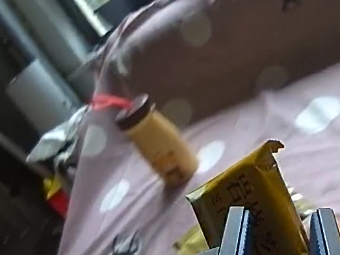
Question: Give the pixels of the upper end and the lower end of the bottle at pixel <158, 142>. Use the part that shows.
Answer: <127, 104> and <189, 179>

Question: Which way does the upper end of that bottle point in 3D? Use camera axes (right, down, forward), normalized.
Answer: [-0.60, -0.75, -0.28]

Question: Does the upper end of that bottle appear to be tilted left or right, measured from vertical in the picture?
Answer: left

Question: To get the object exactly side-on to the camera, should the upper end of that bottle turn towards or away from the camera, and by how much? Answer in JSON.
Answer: {"turn": "away", "degrees": 17}

